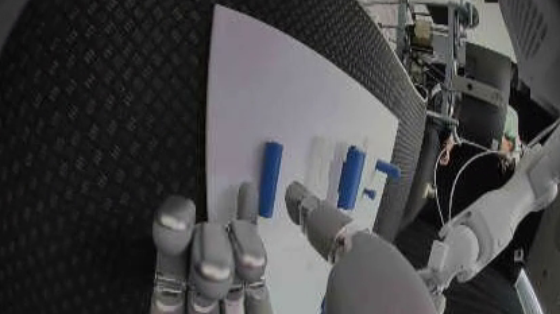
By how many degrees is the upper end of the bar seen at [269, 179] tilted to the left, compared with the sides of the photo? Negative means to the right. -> -6
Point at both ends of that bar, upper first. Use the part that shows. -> [273, 141] and [265, 217]
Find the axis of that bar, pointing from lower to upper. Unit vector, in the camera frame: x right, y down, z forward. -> [0.14, -0.99, 0.02]
